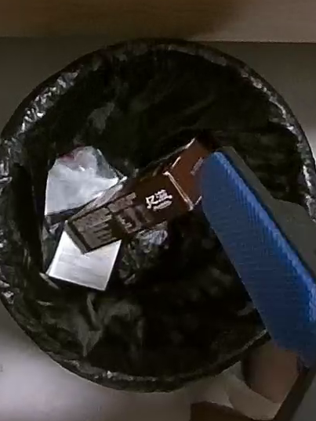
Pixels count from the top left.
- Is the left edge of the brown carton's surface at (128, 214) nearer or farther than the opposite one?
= Farther
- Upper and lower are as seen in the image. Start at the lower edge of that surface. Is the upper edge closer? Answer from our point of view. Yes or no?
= Yes
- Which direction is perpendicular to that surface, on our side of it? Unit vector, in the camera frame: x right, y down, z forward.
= x=-0.44, y=0.50, z=-0.75
